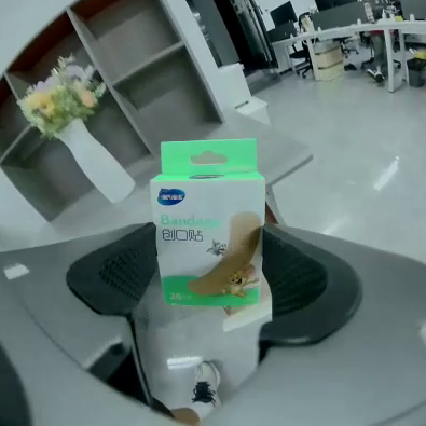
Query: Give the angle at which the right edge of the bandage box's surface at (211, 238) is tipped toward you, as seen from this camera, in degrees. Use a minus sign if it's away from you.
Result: 4
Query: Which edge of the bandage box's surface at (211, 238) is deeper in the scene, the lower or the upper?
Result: the lower edge
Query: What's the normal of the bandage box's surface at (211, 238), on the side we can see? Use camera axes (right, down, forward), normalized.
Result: x=-0.06, y=0.36, z=-0.93
